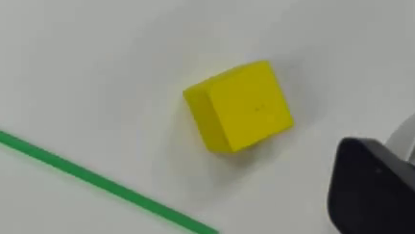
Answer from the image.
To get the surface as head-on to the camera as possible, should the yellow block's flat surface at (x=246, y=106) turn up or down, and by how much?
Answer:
Turn it down by 3°.
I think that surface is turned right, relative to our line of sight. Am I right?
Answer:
Yes.
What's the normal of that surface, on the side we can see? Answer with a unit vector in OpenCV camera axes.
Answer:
(0.29, -0.03, -0.96)
